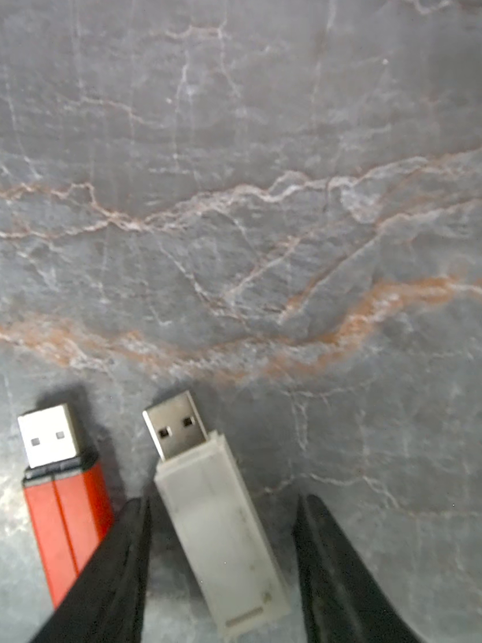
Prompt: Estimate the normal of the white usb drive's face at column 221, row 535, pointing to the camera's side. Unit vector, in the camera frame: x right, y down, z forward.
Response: x=0.11, y=0.13, z=-0.99

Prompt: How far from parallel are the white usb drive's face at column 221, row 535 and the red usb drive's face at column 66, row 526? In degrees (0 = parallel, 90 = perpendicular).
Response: 4°

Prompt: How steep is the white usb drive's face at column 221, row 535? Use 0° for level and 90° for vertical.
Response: 5°

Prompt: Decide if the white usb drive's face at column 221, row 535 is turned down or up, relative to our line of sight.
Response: down

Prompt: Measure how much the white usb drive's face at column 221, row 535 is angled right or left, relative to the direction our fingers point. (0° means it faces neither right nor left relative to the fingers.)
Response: 5° right

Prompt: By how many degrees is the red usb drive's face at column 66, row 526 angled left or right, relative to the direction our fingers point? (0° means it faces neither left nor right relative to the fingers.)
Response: 1° right

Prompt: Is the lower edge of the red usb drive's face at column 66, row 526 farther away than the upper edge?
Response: yep

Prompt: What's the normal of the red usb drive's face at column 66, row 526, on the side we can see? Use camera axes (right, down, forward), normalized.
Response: x=0.05, y=0.08, z=-1.00

